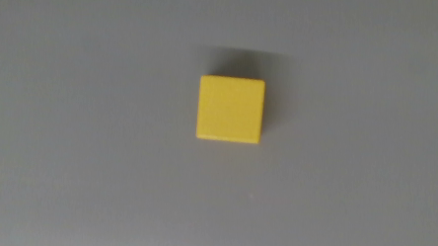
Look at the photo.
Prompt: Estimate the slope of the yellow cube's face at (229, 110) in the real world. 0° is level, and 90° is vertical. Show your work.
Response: Normal (right, down, forward): x=-0.02, y=0.10, z=-1.00
Up: x=-0.04, y=0.08, z=-1.00
Result: 2°

